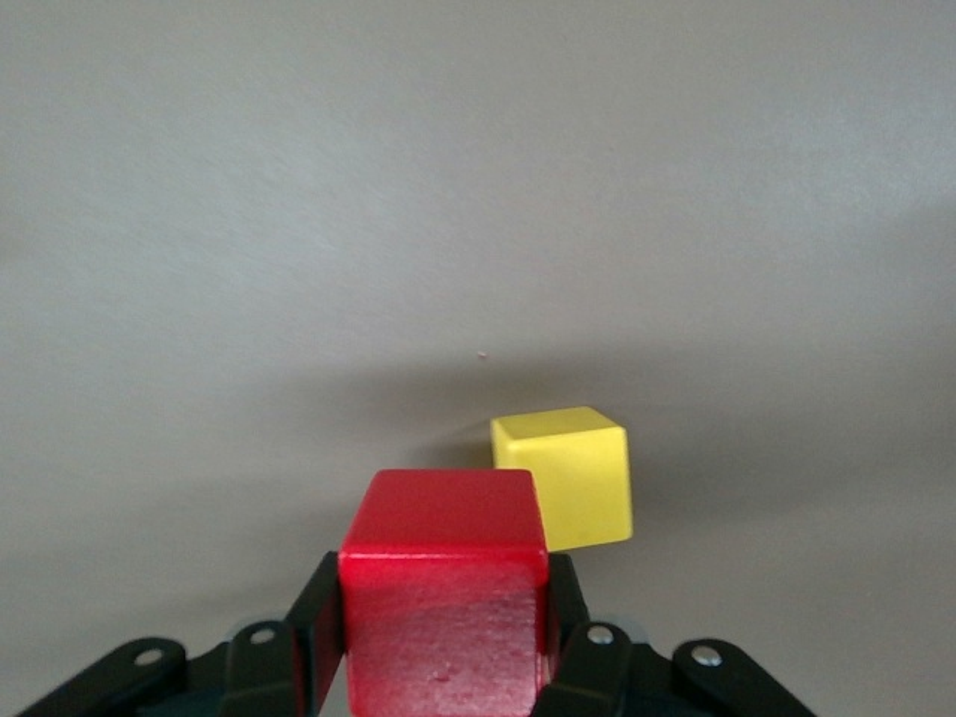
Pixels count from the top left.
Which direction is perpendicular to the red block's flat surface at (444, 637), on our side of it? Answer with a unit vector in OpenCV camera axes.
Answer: (-0.03, 0.13, -0.99)
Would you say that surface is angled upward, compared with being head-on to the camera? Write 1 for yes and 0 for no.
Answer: 0
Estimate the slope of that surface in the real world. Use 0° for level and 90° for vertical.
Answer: 9 degrees
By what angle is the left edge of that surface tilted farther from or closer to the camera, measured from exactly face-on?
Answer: 5 degrees farther
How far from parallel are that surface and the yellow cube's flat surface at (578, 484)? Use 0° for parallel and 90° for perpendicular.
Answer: 11 degrees
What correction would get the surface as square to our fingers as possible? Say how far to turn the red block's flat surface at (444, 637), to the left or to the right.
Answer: Turn it 1 degree right
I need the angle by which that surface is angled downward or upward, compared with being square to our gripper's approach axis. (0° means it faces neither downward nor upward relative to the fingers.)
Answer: 3 degrees down
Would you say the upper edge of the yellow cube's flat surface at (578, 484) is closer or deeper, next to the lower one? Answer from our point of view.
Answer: Closer
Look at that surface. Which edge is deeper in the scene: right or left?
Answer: Right
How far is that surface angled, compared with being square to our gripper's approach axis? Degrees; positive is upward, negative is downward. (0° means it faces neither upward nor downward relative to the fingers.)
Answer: -1
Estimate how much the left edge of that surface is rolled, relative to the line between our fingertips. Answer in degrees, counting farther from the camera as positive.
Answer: -10
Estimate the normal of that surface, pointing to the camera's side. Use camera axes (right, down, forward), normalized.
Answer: (0.17, 0.09, -0.98)
